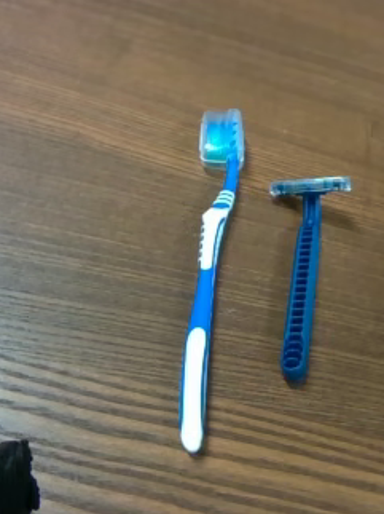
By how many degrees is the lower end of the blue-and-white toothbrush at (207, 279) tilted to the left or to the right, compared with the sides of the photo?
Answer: left by 8°
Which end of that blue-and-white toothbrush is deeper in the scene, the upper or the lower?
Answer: upper
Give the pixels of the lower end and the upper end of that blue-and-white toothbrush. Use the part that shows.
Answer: (182, 451) and (232, 108)
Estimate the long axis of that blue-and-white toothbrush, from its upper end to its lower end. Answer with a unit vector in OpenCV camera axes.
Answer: [-0.14, 0.80, -0.58]
